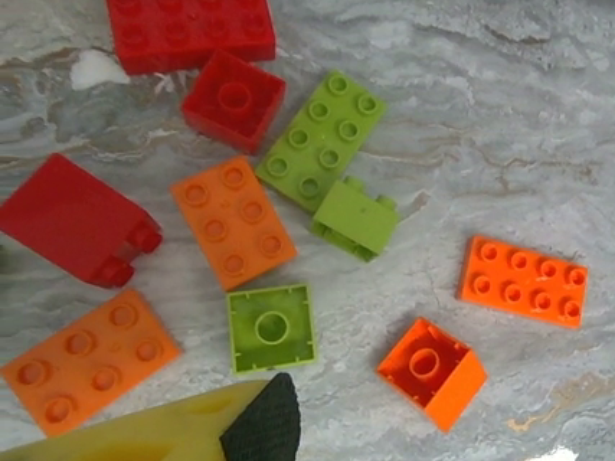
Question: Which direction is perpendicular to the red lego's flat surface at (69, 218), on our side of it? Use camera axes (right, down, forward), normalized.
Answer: [0.04, -0.17, -0.98]

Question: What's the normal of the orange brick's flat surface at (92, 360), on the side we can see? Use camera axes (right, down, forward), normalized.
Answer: [0.06, -0.17, -0.98]

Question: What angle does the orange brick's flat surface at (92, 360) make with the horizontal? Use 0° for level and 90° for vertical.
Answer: 1 degree

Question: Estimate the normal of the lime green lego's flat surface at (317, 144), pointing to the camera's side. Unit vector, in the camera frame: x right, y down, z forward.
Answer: [0.10, -0.15, -0.98]

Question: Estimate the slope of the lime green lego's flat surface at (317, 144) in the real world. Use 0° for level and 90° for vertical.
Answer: 2 degrees

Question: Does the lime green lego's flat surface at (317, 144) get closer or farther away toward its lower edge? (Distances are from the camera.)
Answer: closer

